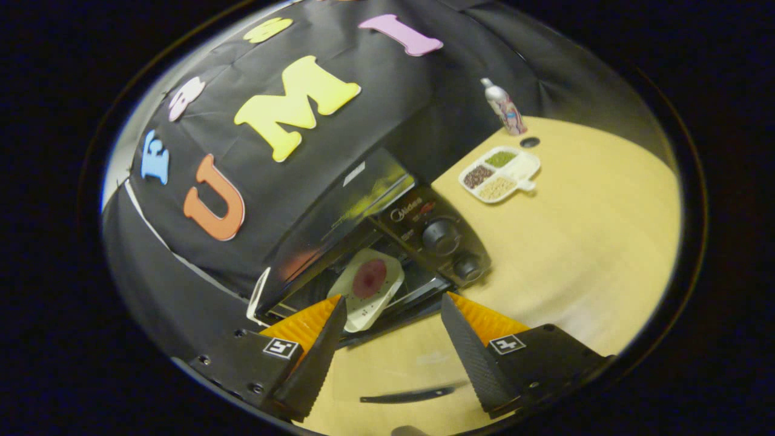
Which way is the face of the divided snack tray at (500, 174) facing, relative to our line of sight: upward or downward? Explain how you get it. Normal (right, down, forward): (-0.67, -0.57, -0.47)
Result: up
